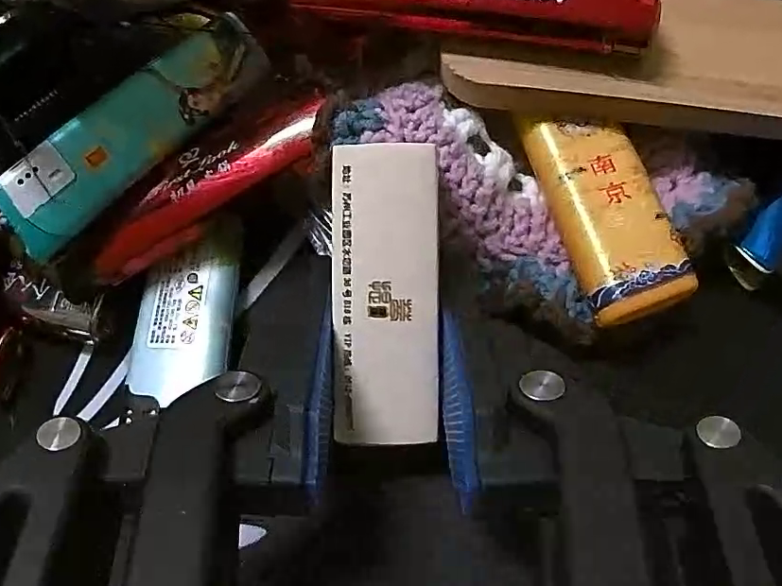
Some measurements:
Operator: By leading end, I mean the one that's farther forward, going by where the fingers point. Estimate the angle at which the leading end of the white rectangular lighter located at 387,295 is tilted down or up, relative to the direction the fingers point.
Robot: 60° up
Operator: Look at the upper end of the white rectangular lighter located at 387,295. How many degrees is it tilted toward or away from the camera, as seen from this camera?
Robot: 1° toward
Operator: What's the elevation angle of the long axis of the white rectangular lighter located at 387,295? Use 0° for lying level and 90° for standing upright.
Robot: 21°
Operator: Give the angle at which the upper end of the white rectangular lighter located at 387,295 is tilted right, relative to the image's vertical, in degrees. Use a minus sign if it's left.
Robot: 1
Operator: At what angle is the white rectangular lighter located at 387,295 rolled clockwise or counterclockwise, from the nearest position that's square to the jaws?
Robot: 1° clockwise
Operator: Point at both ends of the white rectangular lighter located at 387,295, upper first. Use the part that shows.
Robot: 389,143 and 386,445
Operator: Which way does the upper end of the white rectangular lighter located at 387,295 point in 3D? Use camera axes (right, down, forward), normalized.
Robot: x=0.01, y=-1.00, z=-0.01
